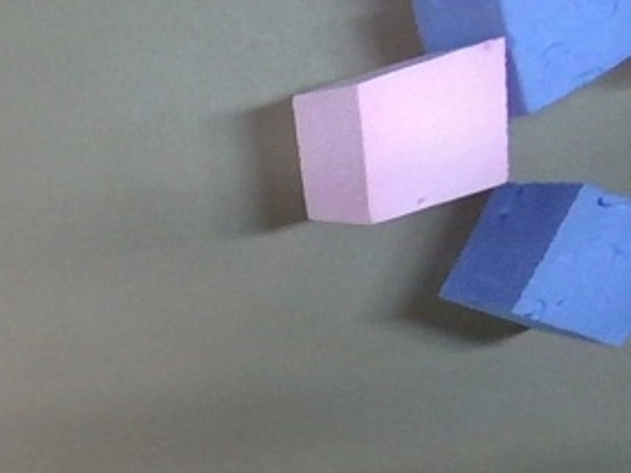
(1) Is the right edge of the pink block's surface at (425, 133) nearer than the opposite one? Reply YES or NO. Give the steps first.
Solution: Normal (right, down, forward): x=0.45, y=0.08, z=-0.89
Result: NO
